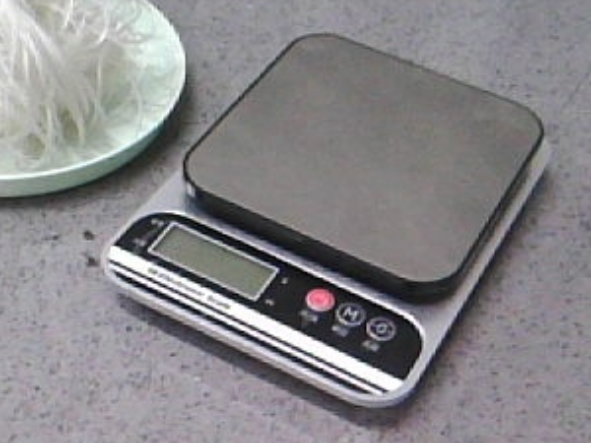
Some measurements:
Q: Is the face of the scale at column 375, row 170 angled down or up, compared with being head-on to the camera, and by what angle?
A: 50° up
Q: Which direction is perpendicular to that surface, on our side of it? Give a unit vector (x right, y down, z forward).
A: [0.12, -0.72, -0.68]
